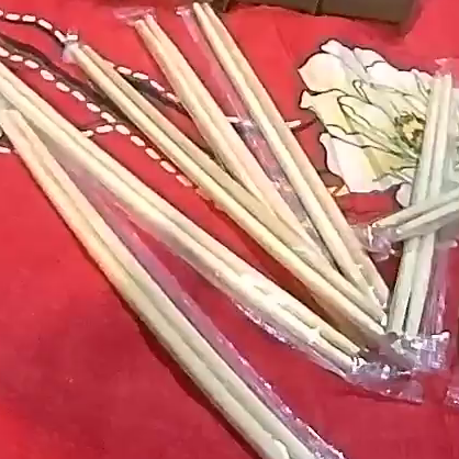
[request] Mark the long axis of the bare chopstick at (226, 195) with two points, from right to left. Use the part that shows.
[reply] (381, 339) and (74, 45)
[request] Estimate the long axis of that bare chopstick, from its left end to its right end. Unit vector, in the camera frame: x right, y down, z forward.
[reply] x=0.62, y=0.63, z=-0.46
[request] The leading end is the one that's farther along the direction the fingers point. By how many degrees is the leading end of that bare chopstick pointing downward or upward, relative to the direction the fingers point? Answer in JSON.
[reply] {"direction": "up", "degrees": 17}
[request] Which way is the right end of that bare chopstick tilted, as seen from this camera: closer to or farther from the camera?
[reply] closer
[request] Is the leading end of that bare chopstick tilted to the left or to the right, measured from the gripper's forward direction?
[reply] left
